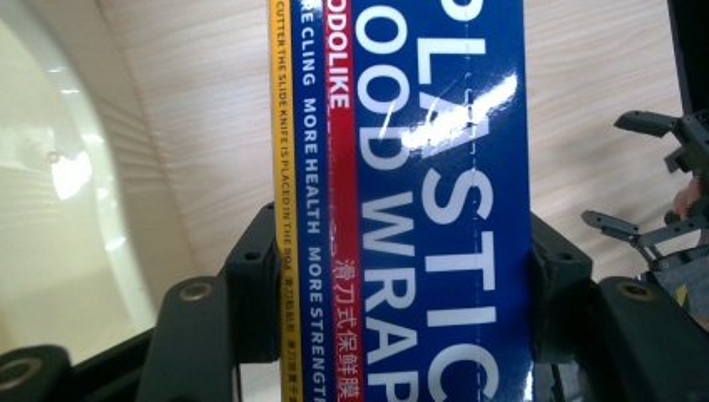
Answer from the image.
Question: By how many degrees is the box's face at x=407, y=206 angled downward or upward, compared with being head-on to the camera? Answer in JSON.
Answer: {"direction": "down", "degrees": 1}

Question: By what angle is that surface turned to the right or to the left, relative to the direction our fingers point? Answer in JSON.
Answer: {"direction": "right", "degrees": 3}

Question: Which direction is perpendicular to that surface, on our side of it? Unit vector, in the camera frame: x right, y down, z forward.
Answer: (0.05, 0.00, -1.00)

